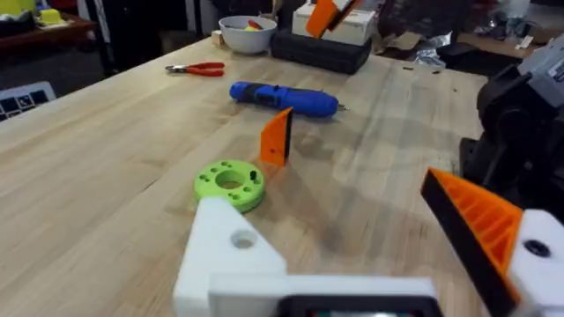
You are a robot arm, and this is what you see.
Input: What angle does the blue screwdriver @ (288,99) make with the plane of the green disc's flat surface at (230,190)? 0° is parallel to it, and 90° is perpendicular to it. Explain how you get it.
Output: Ends: right (346,109); left (230,88)
Axis, left to right (right, down, forward): (0.94, 0.22, -0.25)
Other normal: (0.06, -0.81, -0.59)
Result: 1 deg
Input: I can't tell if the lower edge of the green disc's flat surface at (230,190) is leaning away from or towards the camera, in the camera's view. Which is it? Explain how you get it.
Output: Normal (right, down, forward): (0.06, -0.81, -0.59)
Result: towards
